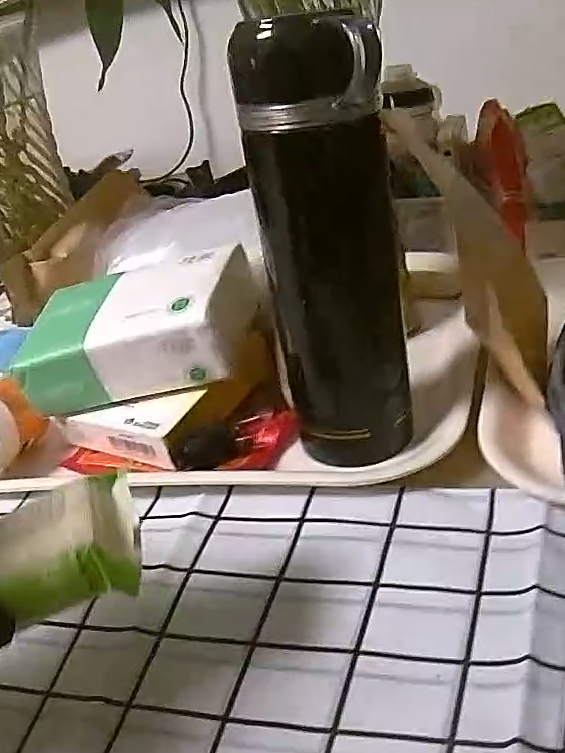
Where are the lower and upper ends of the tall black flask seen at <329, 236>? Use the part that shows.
<362, 465> and <297, 14>
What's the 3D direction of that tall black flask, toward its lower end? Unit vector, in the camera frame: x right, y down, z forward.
(0.18, 0.85, 0.50)
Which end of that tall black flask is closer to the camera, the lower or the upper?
The upper end
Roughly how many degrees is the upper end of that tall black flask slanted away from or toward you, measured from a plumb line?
1 degree toward me
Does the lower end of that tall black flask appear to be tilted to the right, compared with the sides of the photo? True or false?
True
